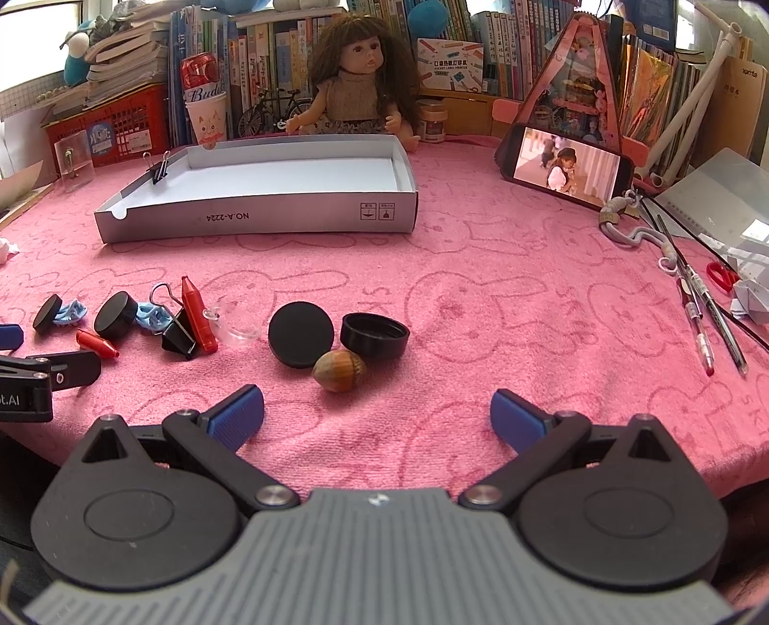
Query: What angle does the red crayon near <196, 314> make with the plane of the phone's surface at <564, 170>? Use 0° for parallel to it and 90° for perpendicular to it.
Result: 2 deg
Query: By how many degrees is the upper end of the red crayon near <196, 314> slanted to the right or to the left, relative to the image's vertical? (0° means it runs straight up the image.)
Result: 19 deg left
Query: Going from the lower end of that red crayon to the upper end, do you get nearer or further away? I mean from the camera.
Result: further away
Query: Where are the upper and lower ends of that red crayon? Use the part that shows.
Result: <184, 275> and <210, 353>
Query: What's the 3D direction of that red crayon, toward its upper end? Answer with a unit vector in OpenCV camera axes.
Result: (-0.44, -0.89, 0.11)
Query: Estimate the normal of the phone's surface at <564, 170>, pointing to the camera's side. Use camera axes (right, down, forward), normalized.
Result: (-0.47, 0.15, -0.87)
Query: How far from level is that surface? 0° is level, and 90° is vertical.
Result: 64 deg
